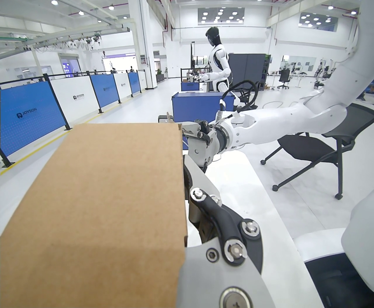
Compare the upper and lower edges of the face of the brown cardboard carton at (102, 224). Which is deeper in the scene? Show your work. Normal (right, down, forward): [0.07, -0.68, -0.73]
Result: upper
